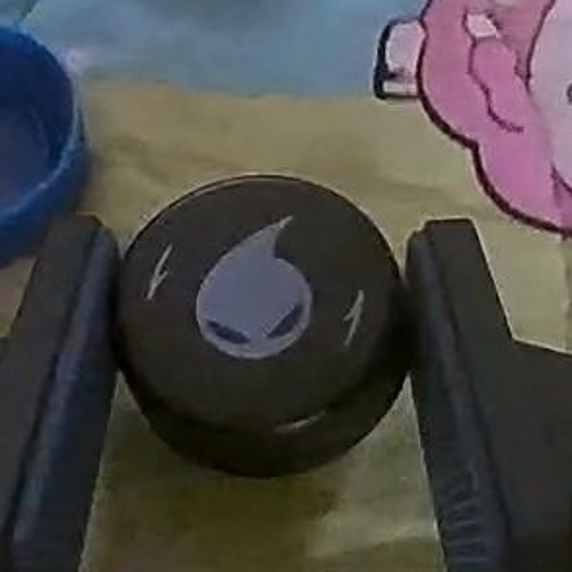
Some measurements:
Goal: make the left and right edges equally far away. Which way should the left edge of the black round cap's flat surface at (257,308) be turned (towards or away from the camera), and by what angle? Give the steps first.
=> Normal (right, down, forward): x=-0.07, y=-0.46, z=-0.89
Result: Turn it 6° towards the camera.
